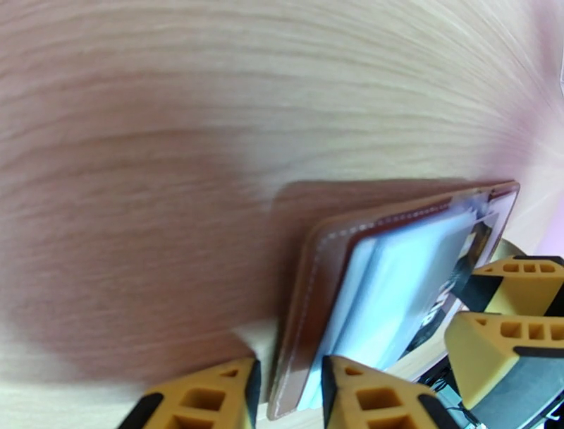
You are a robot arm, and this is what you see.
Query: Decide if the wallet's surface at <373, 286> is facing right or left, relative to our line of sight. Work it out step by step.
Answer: Normal (right, down, forward): [0.44, 0.45, -0.78]
Result: right
